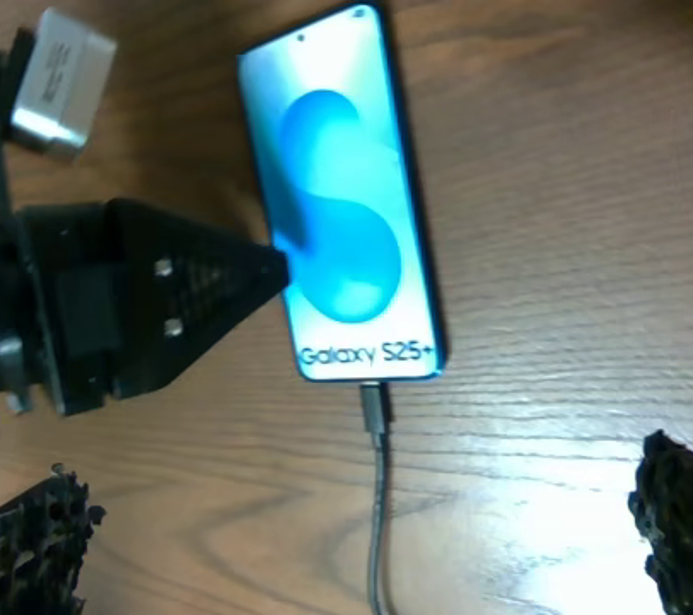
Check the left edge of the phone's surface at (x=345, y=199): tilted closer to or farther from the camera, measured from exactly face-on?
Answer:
Farther.
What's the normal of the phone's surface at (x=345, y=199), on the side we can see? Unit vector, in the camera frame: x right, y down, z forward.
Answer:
x=-0.47, y=0.23, z=-0.85
